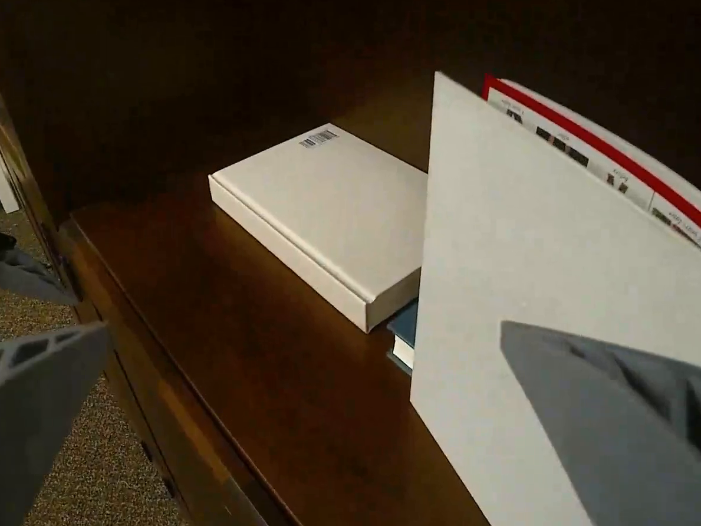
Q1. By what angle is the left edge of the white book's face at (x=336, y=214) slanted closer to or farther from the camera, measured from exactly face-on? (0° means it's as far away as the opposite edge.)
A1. 5 degrees farther

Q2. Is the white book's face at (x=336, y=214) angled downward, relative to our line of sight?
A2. no

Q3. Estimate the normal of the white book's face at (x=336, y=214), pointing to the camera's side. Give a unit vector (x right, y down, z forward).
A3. x=-0.03, y=-0.74, z=-0.67

